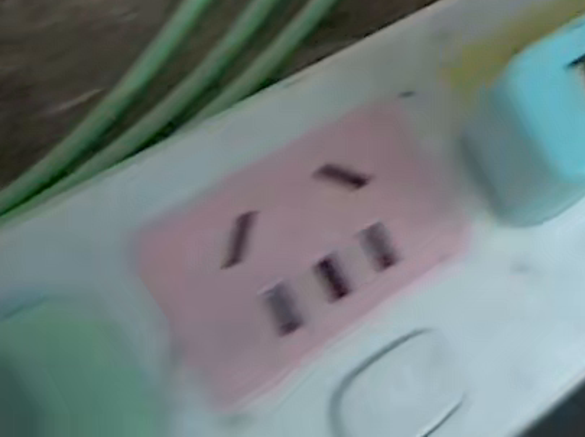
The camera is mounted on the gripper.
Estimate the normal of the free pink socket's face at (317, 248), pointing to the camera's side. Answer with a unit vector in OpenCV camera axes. [0.01, -0.22, -0.97]
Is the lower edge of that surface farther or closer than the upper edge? closer
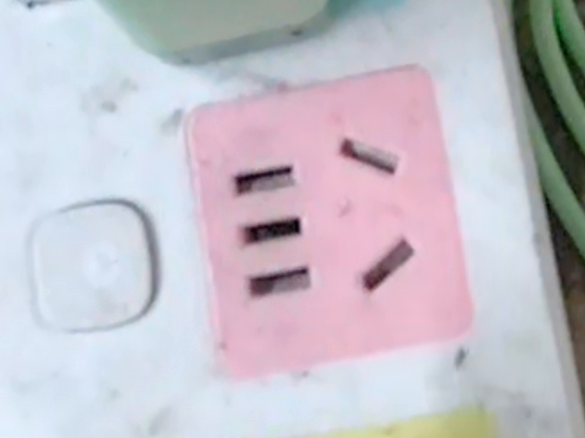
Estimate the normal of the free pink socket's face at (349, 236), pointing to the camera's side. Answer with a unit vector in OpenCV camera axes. [-0.07, -0.04, -1.00]
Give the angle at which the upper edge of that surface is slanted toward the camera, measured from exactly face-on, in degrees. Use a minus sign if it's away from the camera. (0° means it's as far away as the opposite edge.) -2
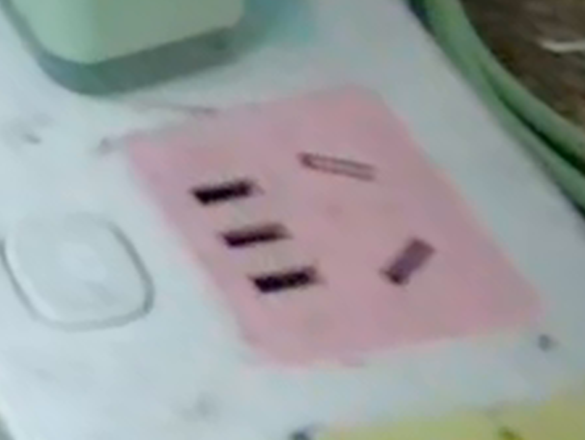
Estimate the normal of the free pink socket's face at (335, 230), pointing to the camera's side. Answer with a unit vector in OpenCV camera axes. [0.09, -0.44, -0.90]
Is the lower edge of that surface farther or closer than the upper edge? closer
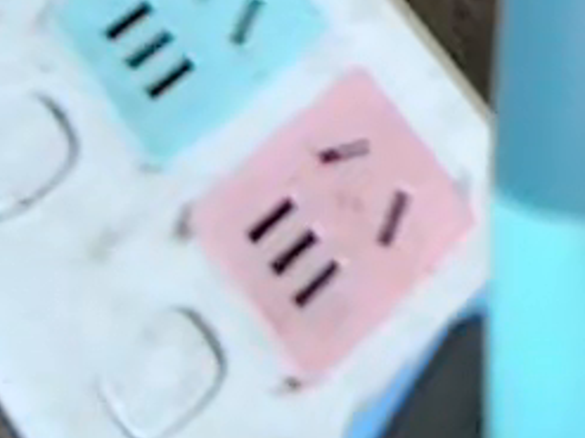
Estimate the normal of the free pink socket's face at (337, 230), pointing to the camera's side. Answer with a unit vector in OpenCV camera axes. [-0.10, -0.23, -0.97]
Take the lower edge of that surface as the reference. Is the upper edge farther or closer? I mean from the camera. farther
